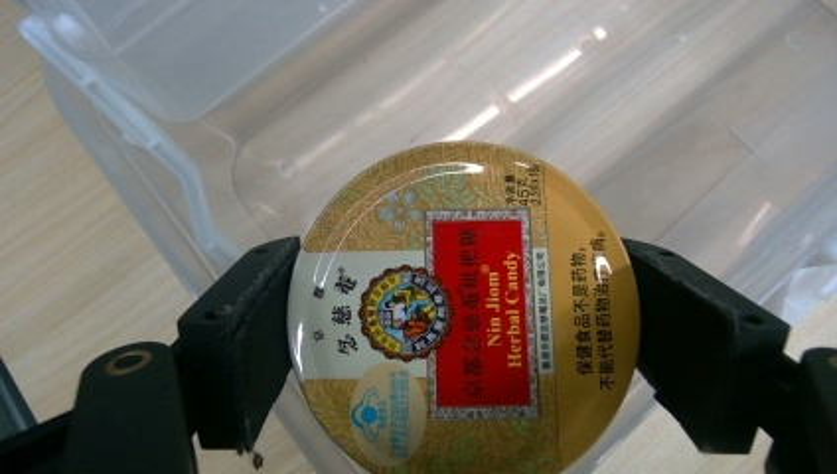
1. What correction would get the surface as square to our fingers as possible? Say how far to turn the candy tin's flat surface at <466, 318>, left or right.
Turn it 1° right
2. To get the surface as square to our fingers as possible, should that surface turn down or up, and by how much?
Turn it 24° down
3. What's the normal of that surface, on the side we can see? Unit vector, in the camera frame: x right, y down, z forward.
[-0.01, -0.12, -0.99]
